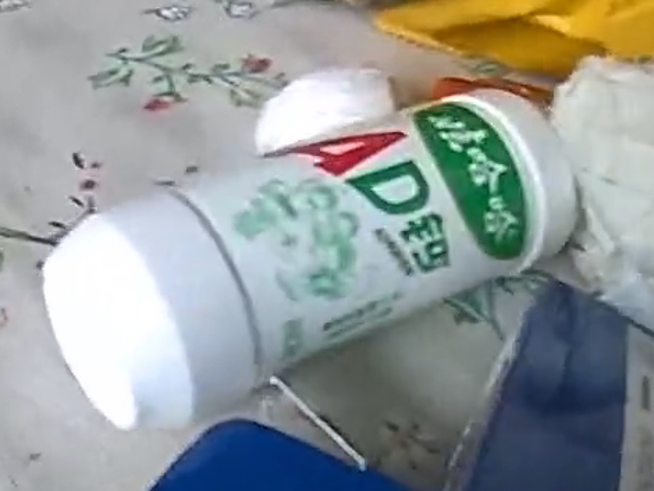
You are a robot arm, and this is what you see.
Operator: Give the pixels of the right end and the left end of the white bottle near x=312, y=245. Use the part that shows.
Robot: x=565, y=148 and x=65, y=361
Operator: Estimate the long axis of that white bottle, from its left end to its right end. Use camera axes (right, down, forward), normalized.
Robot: (0.80, -0.36, 0.48)
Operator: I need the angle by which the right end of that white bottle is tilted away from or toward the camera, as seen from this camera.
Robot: Away by 31 degrees
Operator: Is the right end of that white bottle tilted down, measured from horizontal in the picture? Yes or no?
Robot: No
